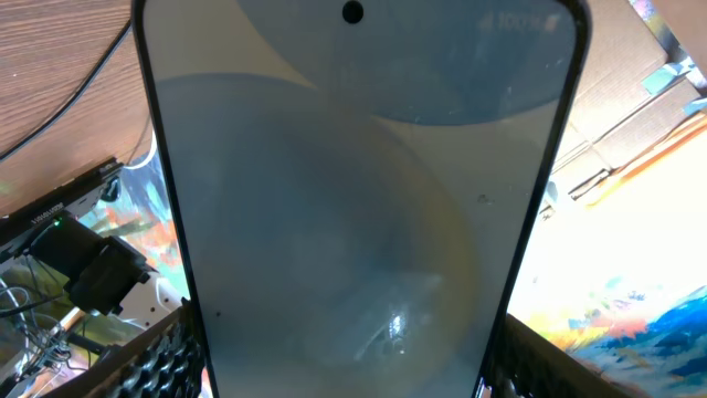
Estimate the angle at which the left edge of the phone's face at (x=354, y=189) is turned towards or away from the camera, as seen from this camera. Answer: 3 degrees away.
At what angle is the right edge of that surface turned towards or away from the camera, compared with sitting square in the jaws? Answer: 2 degrees towards.
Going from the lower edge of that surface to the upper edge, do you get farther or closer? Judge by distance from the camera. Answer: Closer.
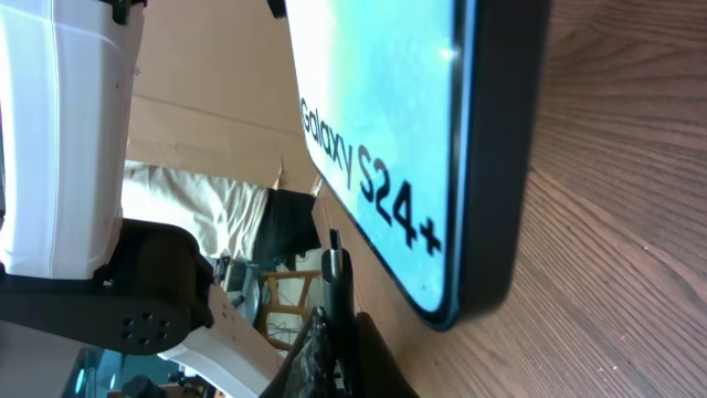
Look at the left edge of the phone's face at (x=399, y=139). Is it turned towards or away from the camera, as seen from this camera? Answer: Away.
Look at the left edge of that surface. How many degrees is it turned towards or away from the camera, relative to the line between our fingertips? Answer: 70 degrees away.
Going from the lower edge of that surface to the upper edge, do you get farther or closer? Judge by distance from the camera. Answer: Closer.
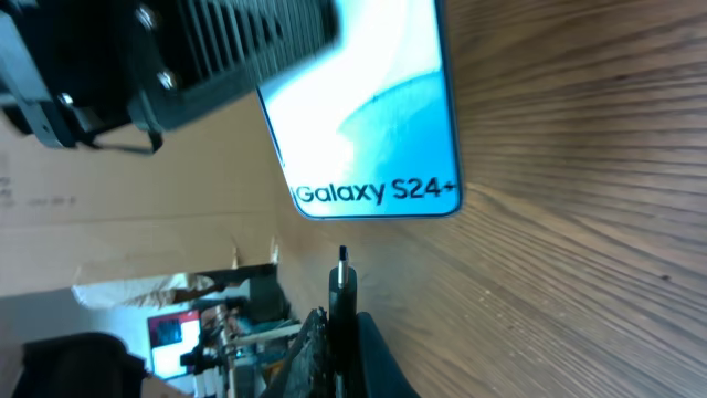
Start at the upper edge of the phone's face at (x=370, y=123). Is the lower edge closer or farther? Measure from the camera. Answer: Farther.
